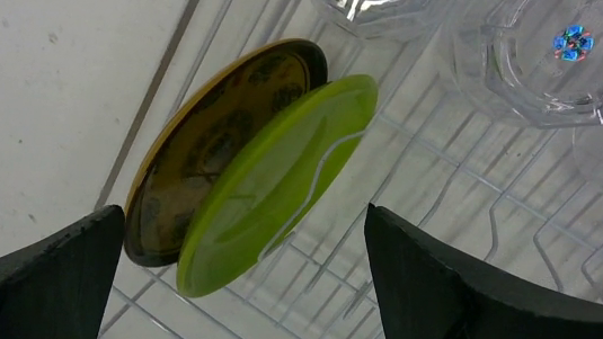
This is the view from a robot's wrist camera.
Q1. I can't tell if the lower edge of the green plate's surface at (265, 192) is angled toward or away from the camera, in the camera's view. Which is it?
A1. away

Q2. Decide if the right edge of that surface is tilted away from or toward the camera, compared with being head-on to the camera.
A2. away

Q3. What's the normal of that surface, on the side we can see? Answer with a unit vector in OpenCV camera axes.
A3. x=0.69, y=0.59, z=-0.41

